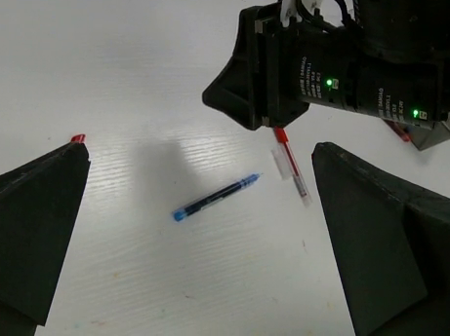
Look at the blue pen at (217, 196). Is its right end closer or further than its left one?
further

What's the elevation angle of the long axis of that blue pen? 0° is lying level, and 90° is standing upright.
1°

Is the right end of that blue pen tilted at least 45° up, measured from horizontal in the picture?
nope

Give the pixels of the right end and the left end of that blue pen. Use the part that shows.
(260, 175) and (173, 217)

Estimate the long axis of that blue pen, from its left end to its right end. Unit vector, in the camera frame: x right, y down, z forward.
[0.79, -0.35, 0.51]

